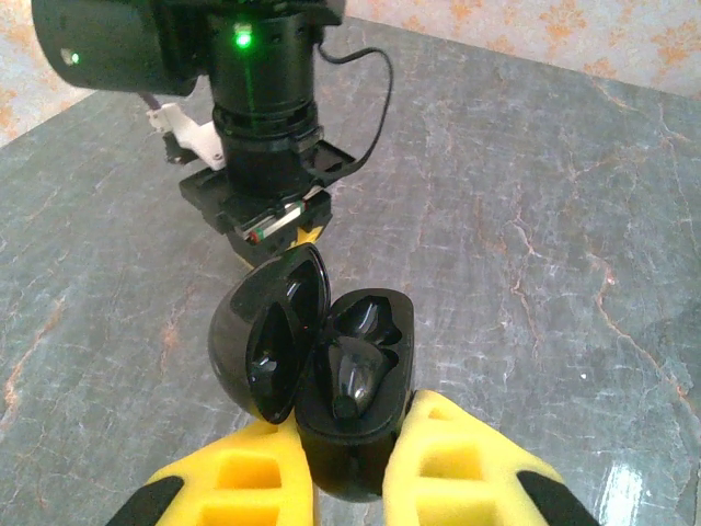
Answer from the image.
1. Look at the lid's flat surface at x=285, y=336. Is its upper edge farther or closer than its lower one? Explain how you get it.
Normal (right, down, forward): x=0.92, y=-0.19, z=-0.34
Result: farther
